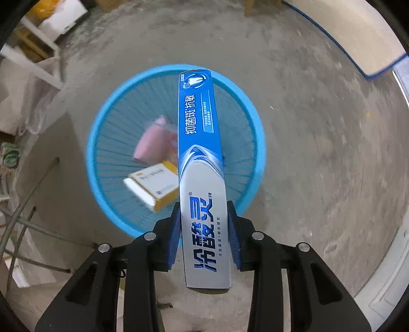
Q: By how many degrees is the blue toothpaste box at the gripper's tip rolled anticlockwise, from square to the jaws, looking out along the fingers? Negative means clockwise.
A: 5
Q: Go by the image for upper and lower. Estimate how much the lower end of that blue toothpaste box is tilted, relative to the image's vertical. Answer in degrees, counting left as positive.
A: -4
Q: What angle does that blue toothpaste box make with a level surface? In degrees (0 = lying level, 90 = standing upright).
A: 16 degrees
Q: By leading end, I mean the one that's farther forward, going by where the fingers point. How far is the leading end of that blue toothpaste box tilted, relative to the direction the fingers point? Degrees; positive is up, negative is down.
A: 56
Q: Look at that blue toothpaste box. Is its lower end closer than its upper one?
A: yes
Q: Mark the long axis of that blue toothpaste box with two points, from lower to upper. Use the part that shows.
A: (210, 290) and (193, 69)
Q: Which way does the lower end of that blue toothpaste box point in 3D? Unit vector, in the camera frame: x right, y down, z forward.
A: [0.08, 0.94, -0.34]
